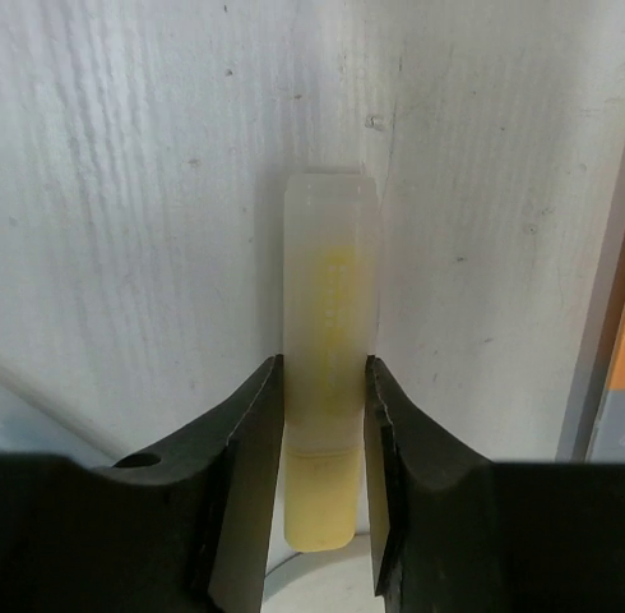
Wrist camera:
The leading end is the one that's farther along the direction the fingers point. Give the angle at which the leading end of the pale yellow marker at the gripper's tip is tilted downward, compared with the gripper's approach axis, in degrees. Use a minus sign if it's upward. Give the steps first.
Ends: upper x=331, y=173; lower x=325, y=551
Axis, lower to upper (right, down, forward): (0.01, -0.97, -0.26)
Fingers: (0.05, -0.77, 0.64)
Result: -55
